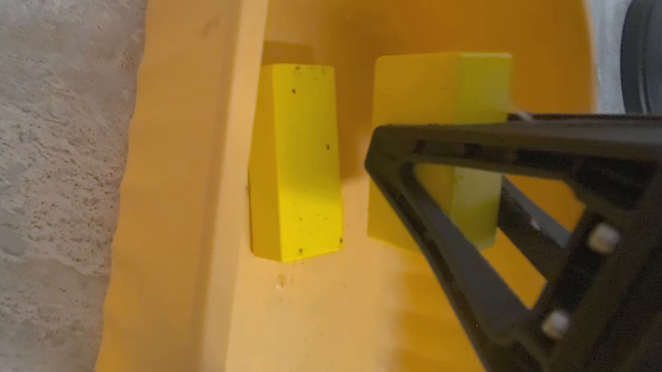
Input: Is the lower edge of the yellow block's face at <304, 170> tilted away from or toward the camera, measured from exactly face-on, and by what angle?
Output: away from the camera by 3°
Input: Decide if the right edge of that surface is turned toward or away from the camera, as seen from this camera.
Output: away from the camera
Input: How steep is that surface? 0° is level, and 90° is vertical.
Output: 2°
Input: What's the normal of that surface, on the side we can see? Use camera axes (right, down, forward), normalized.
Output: x=0.75, y=0.06, z=-0.66
